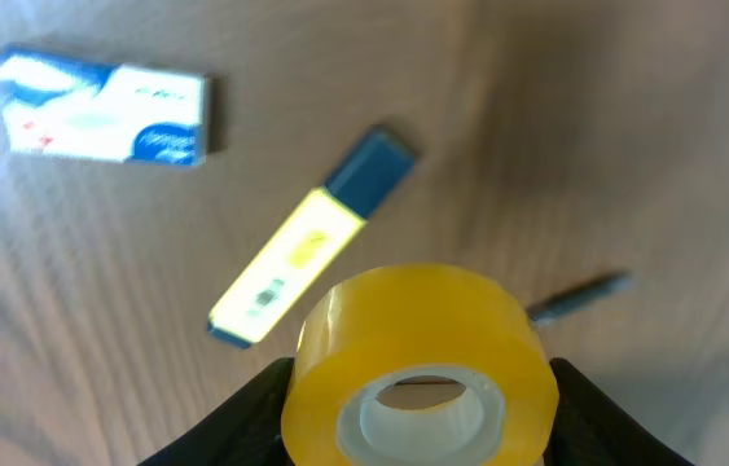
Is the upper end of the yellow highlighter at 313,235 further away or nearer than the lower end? nearer
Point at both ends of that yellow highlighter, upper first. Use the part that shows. 399,138 and 220,340
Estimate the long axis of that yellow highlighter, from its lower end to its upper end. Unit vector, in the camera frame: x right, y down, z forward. x=0.65, y=-0.73, z=-0.21
